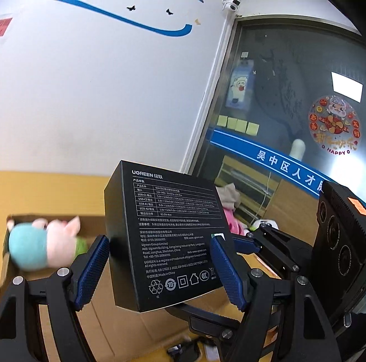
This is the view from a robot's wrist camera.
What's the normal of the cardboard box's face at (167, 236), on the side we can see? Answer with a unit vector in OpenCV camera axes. [0.58, -0.49, -0.65]
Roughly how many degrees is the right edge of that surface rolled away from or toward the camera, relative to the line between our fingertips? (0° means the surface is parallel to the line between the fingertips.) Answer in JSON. {"direction": "away", "degrees": 28}
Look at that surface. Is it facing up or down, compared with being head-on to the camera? up
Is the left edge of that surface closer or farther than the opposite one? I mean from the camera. closer
